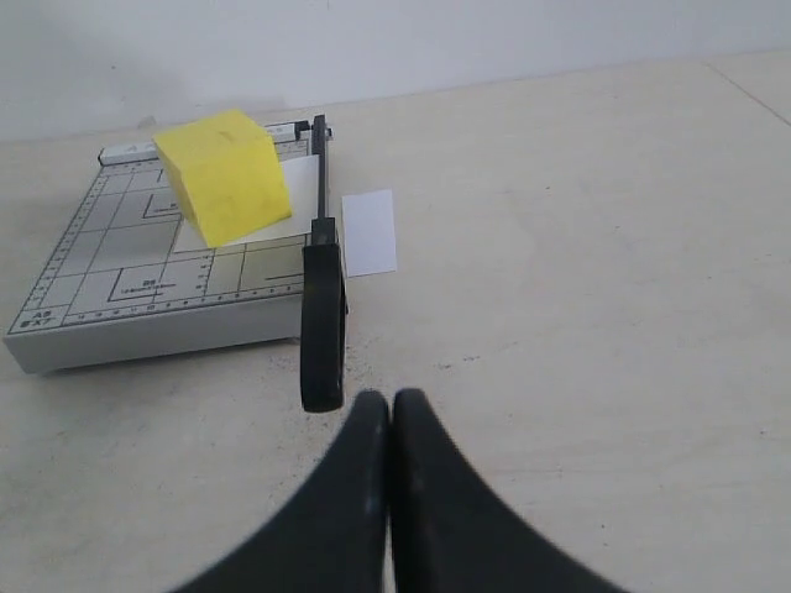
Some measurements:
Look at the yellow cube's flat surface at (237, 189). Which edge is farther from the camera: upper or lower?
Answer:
the lower edge
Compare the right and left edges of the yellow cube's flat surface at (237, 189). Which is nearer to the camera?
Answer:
the left edge
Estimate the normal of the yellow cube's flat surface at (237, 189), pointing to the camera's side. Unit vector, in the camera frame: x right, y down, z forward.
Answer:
[0.54, 0.51, -0.67]
